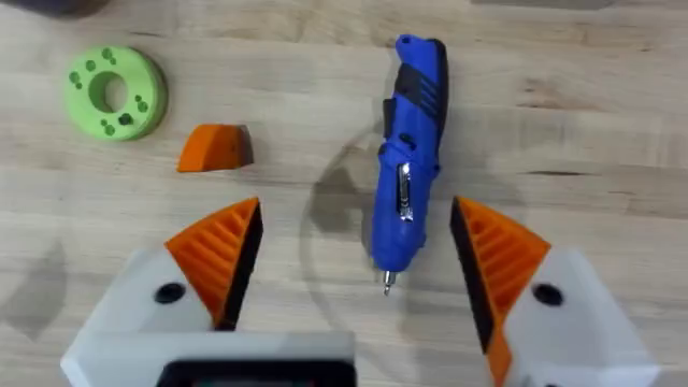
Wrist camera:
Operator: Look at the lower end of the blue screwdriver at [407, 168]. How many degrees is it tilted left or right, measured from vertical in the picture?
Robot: 8° left
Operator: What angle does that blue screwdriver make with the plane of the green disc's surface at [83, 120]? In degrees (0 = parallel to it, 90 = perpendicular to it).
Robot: 3°
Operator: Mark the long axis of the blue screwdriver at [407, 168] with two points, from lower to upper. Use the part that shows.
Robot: [388, 295] and [427, 36]
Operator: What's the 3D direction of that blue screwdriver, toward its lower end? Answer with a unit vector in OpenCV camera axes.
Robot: (-0.14, 0.99, 0.05)
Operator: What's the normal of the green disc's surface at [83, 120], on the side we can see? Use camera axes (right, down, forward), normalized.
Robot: (-0.07, 0.09, -0.99)
